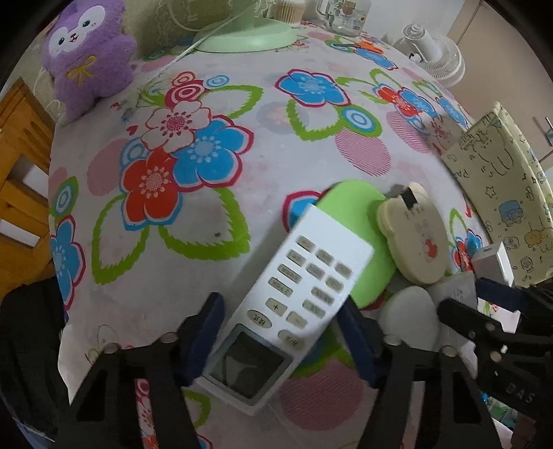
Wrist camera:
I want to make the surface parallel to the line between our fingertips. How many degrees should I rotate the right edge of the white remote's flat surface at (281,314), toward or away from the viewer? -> turn it 2 deg toward the viewer
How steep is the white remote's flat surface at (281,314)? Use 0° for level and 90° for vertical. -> 2 deg
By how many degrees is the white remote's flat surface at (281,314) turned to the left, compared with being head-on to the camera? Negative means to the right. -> -3
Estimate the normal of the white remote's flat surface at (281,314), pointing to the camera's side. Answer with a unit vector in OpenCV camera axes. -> [0.04, -0.35, -0.94]
